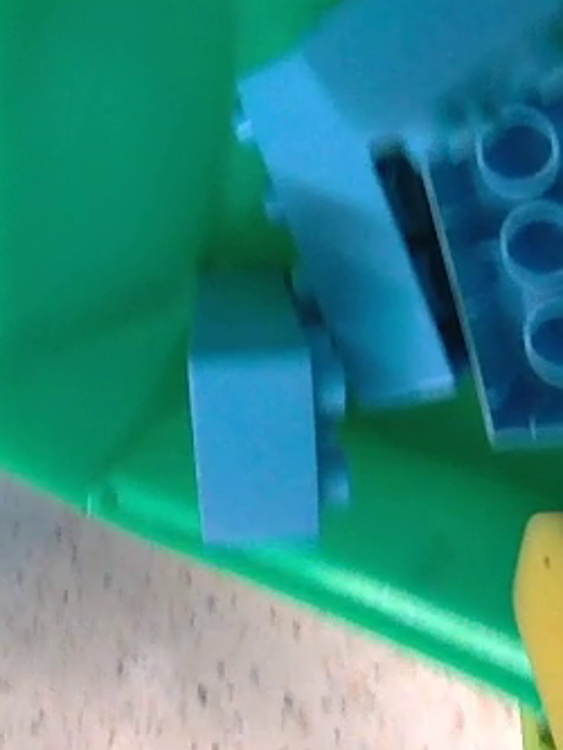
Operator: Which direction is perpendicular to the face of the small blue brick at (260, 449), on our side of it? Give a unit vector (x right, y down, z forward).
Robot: [0.01, 0.23, -0.97]
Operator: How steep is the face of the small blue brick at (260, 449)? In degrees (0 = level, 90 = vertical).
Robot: 29 deg
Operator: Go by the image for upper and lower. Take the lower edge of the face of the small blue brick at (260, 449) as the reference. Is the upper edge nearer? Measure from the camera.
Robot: yes
